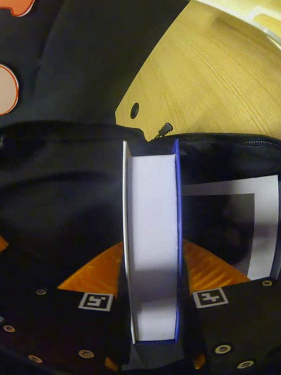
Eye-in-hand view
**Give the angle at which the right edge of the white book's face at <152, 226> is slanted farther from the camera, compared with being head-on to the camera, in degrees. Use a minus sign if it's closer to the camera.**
-1

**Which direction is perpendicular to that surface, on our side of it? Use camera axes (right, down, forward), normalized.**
(-0.08, -0.16, -0.98)

